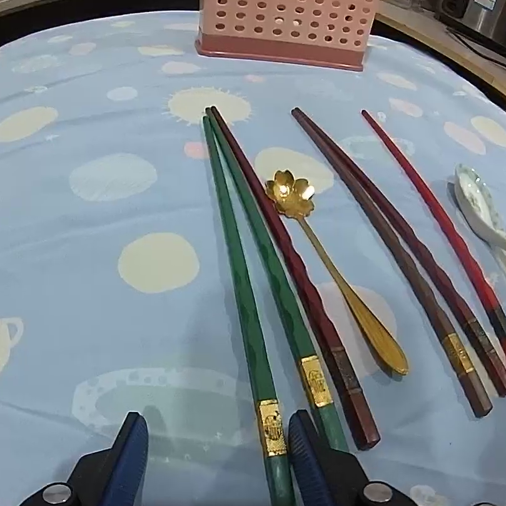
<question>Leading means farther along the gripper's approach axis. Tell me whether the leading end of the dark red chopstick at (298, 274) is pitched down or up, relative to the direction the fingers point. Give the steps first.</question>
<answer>Ends: upper (212, 106); lower (370, 447)
Axis, lower to upper (right, down, forward): (-0.29, -0.73, 0.62)
Fingers: (-0.11, -0.10, 0.99)
Result: Up.</answer>
